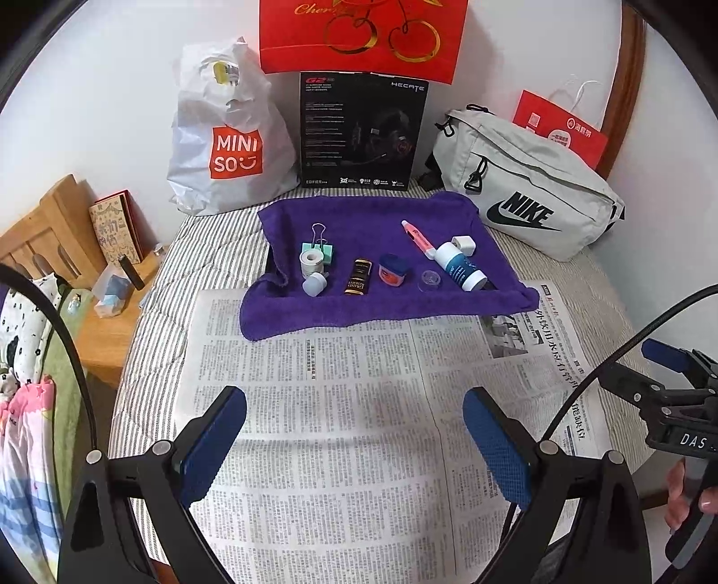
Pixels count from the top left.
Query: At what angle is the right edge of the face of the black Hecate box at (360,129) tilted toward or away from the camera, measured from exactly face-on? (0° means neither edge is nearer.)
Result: 5 degrees away from the camera
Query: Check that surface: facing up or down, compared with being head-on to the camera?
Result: down
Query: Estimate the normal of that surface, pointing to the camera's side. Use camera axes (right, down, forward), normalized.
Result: (0.08, 0.78, -0.62)
